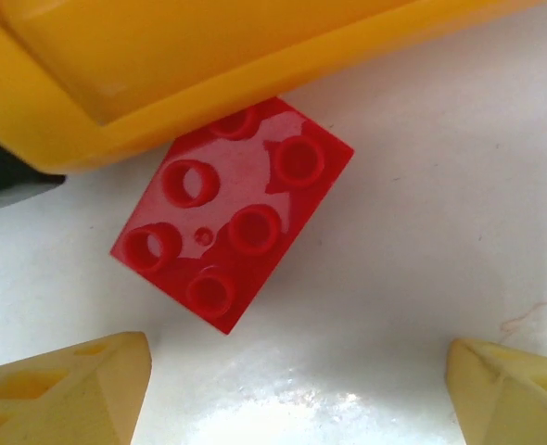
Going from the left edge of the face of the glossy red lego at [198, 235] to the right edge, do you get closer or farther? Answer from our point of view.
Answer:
closer
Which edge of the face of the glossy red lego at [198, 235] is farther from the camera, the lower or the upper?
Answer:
lower
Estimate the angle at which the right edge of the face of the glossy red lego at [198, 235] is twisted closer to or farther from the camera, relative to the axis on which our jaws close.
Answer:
4 degrees closer
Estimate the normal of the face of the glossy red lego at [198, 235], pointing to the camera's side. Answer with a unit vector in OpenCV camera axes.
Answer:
(-0.14, 0.18, -0.97)
